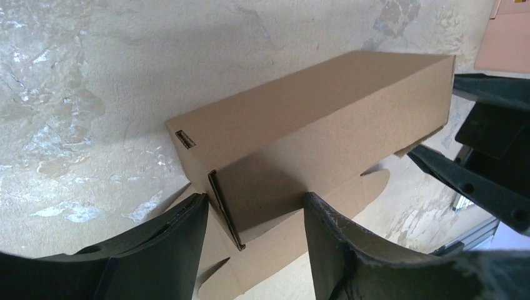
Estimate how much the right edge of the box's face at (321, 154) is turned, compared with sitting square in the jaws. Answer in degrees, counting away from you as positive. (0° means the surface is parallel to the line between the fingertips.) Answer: 28
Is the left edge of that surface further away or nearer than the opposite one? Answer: nearer
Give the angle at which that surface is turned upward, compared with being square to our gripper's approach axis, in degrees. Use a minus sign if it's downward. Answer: 30
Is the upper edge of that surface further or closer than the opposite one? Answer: closer
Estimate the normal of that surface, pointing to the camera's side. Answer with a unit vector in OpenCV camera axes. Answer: x=0.46, y=0.27, z=-0.84
